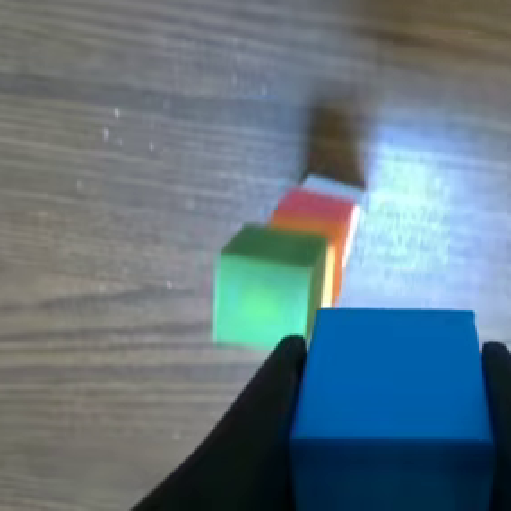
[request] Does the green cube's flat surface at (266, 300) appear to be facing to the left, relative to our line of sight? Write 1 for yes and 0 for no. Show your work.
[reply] Normal (right, down, forward): (-0.34, 0.34, -0.87)
Result: 1
